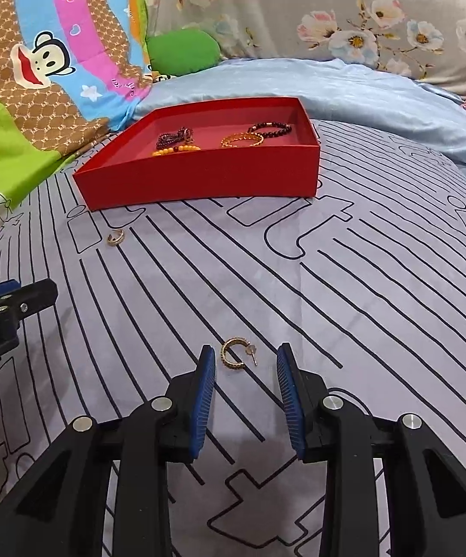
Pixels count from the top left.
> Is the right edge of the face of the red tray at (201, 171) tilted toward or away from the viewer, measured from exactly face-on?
Toward the viewer.
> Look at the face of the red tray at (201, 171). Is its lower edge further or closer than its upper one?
Further.
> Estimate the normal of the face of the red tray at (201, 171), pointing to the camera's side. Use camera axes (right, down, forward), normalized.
(-0.11, 0.79, -0.60)
